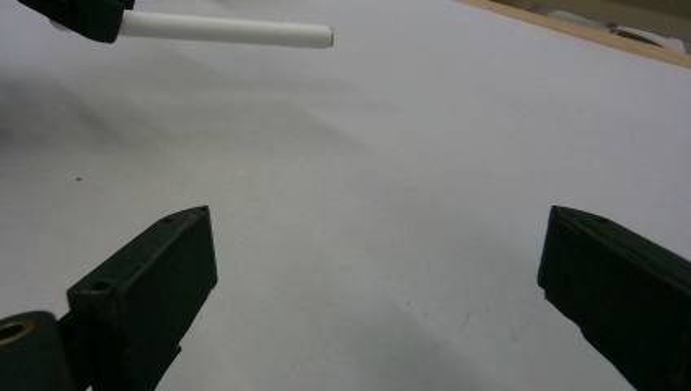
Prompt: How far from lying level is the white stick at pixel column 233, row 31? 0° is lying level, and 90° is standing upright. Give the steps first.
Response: Ends: right column 333, row 38; left column 117, row 23
Axis, left to right (right, down, forward): [1.00, 0.04, 0.08]
Up: [0.01, -0.68, -0.73]
Result: 4°

